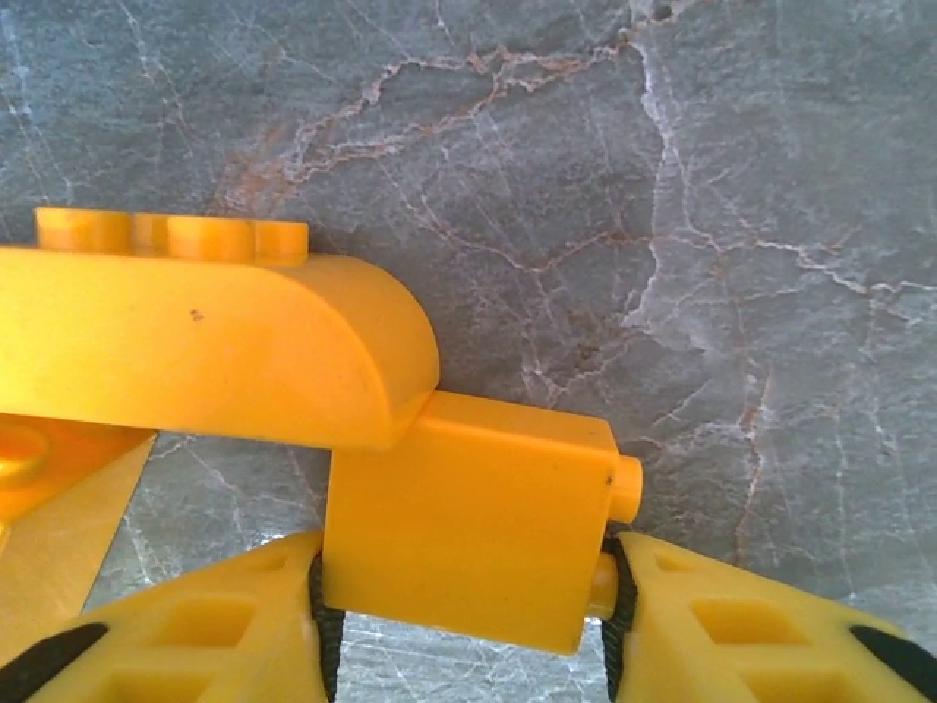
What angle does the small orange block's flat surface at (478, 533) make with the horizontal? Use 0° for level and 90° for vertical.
2°
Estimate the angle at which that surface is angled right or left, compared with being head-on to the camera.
Left by 5°
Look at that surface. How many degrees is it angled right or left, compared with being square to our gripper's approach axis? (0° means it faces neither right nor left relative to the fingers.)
Left by 5°
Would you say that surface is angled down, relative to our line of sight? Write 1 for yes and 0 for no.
1
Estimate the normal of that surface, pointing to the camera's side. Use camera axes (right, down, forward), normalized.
x=-0.09, y=0.18, z=-0.98
